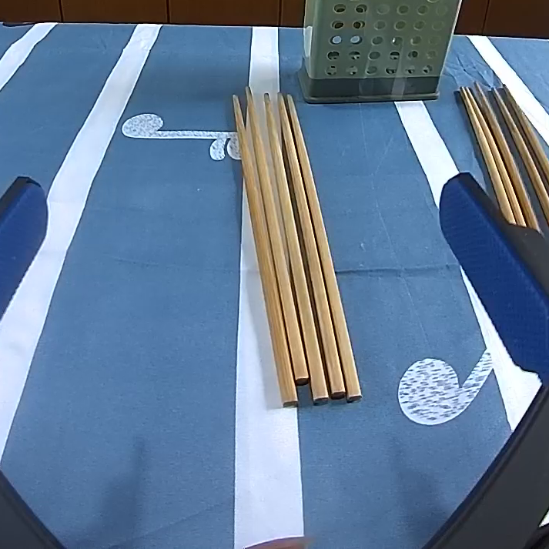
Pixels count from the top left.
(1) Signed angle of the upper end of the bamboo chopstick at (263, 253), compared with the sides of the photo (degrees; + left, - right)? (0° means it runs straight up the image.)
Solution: 10
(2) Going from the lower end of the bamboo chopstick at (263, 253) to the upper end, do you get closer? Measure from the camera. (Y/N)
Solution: N
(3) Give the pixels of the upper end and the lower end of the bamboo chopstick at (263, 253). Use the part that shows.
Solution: (237, 96) and (290, 406)
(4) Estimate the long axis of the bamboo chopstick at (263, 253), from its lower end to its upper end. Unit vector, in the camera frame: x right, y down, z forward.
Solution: x=-0.15, y=-0.81, z=0.57
